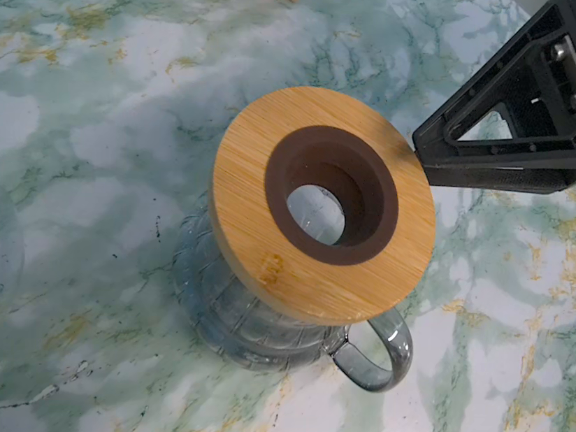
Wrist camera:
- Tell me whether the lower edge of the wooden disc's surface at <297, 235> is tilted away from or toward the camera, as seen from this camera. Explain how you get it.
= Normal (right, down, forward): [0.30, -0.36, -0.88]
Result: toward the camera
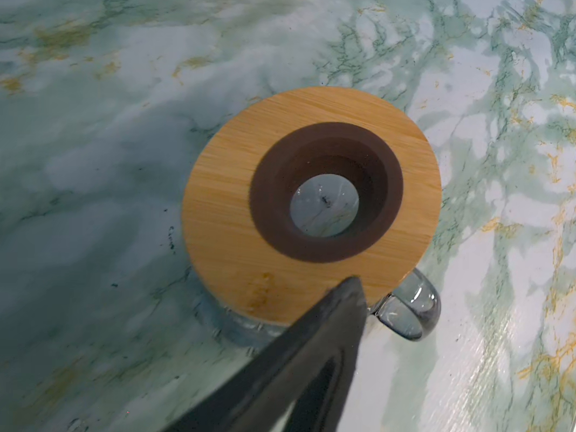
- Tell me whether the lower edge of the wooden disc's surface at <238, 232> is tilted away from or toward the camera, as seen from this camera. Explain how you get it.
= Normal (right, down, forward): [0.04, -0.26, -0.96]
Result: toward the camera
